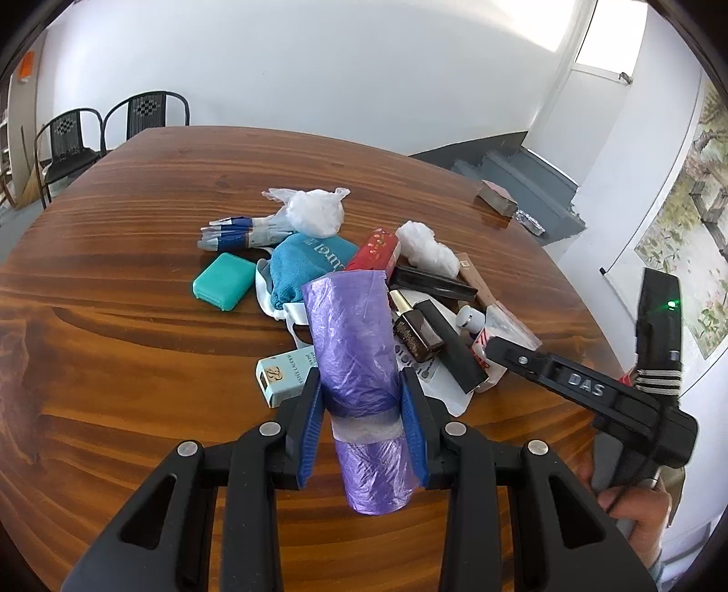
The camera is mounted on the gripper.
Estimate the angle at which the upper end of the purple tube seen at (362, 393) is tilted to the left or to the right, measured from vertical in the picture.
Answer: Left by 9°
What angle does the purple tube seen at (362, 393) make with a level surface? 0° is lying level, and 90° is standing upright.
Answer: 32°
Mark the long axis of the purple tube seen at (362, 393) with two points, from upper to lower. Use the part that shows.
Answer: (343, 271) and (381, 514)
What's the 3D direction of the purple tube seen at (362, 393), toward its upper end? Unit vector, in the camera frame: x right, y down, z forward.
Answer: x=-0.15, y=-0.98, z=0.14
